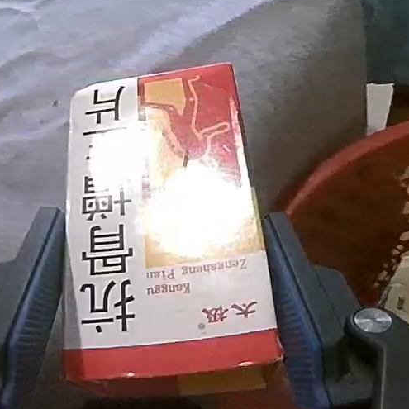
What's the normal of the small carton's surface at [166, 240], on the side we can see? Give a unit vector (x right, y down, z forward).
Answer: x=-0.12, y=-0.43, z=-0.90
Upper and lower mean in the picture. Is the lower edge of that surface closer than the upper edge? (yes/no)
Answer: yes
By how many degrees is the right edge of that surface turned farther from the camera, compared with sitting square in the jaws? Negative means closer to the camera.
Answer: -11
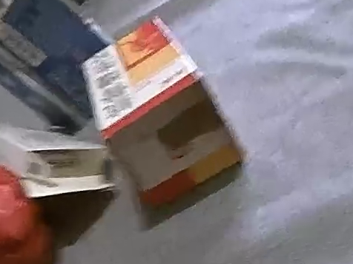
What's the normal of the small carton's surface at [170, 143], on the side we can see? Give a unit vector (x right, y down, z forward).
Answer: x=0.21, y=0.50, z=-0.84
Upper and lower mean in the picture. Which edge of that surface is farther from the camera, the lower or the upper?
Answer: lower
